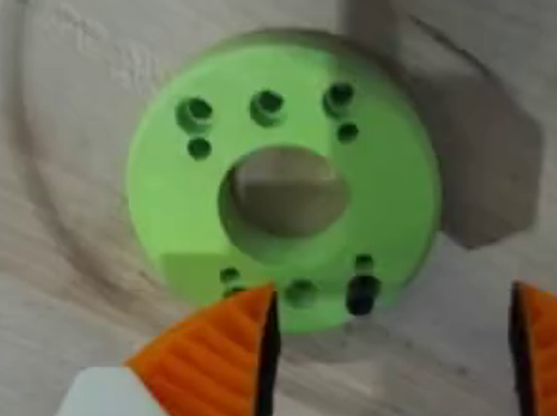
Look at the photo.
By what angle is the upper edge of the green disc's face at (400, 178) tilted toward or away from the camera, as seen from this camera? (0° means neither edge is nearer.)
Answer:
toward by 23 deg
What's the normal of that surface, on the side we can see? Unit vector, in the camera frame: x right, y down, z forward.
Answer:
(-0.07, 0.42, -0.90)
